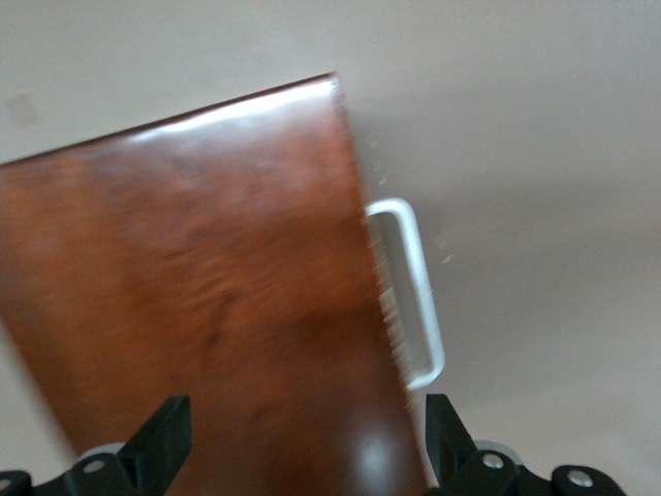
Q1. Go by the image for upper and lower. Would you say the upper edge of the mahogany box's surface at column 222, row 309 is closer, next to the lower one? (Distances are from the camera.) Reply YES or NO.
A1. YES

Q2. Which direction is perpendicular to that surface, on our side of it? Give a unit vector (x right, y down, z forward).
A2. (0.02, 0.25, -0.97)

